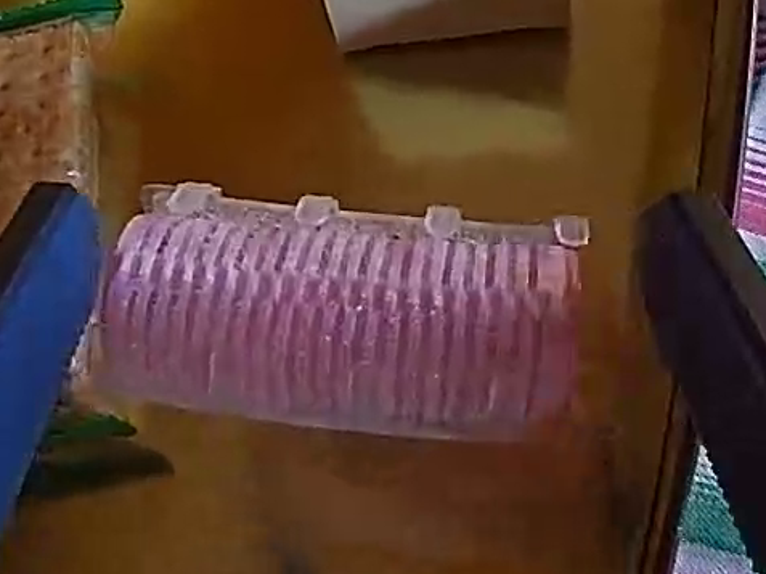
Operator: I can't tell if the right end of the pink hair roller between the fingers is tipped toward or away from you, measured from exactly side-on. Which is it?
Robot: Toward.
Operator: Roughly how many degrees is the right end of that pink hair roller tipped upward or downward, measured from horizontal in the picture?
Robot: 6 deg down.
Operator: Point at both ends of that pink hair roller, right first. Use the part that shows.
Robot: [585, 342] and [92, 291]
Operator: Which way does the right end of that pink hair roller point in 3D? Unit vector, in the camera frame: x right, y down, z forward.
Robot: x=0.98, y=0.09, z=-0.19
